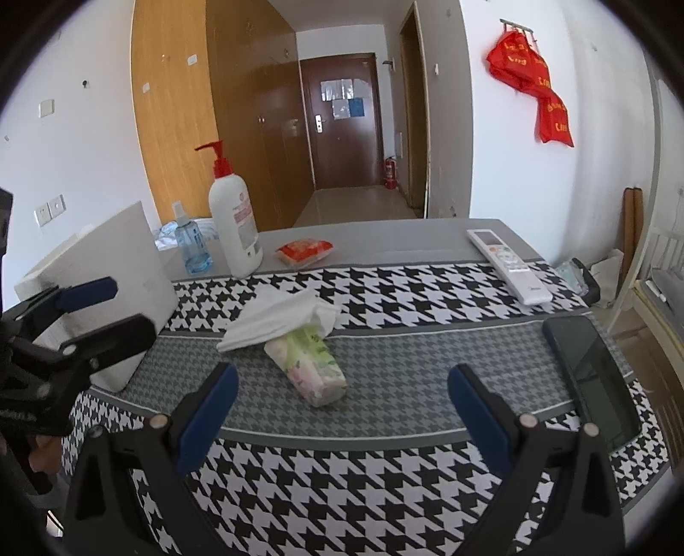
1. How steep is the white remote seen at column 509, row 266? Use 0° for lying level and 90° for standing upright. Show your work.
Ends: upper column 471, row 226; lower column 544, row 308
Axis, lower to upper (right, down, forward): (-0.01, -0.55, 0.84)
Up: (-0.10, -0.83, -0.54)
Result: 0°.
